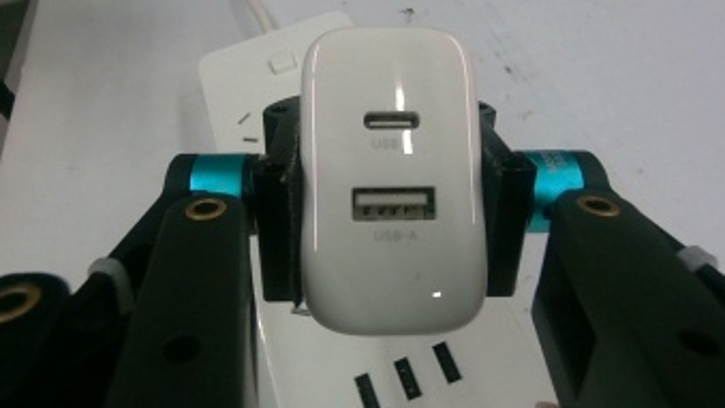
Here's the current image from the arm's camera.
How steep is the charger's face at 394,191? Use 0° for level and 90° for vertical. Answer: 22°
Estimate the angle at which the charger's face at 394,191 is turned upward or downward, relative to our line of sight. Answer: upward by 8°
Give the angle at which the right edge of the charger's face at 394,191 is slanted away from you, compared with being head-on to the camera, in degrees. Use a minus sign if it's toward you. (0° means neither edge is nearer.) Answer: 4
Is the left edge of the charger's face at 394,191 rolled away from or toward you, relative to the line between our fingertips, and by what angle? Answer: away from me by 4°
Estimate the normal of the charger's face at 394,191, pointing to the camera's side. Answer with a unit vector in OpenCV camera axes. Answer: [0.00, -0.11, -0.99]
